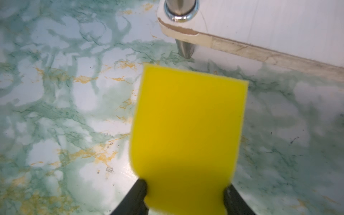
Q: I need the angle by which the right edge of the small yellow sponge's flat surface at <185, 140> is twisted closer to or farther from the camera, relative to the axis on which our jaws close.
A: 7° closer
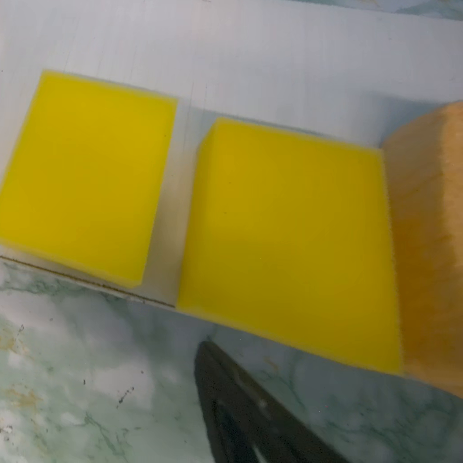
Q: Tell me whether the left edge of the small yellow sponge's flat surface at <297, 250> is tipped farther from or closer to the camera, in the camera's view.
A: closer
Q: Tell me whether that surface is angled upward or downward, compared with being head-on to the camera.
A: up
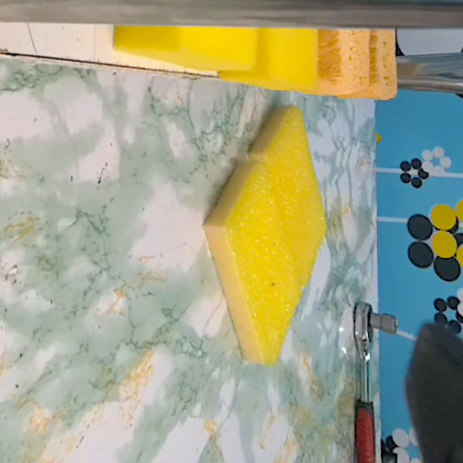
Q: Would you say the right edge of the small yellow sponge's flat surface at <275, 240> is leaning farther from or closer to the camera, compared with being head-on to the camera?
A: farther
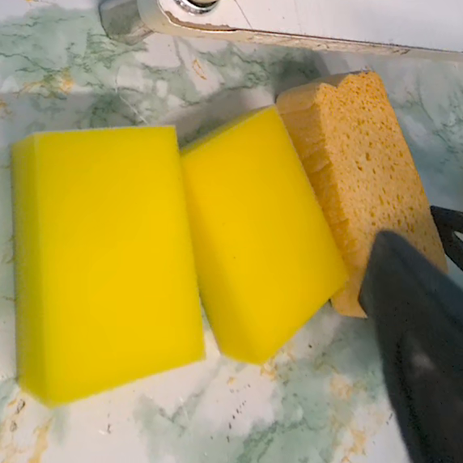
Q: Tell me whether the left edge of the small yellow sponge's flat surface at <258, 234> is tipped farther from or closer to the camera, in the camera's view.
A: closer
